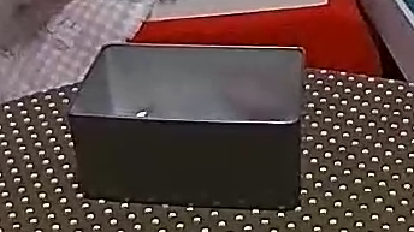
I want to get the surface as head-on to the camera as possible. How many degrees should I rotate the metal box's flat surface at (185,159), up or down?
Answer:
turn it 38° up
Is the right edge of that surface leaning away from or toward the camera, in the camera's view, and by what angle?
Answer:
12° toward the camera
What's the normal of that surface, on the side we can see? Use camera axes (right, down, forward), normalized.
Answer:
[-0.15, 0.56, -0.82]
